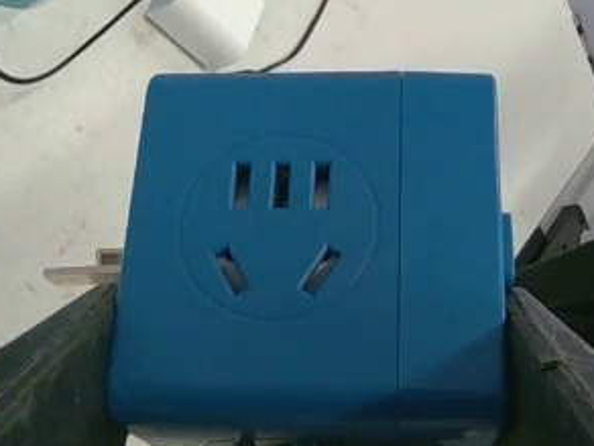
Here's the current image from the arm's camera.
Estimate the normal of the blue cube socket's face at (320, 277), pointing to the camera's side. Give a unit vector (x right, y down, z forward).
(-0.11, -0.43, -0.90)
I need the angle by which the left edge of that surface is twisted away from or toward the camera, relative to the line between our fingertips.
3° away from the camera.
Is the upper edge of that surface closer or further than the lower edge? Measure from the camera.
Further.
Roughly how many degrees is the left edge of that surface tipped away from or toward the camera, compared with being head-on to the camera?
5° away from the camera.
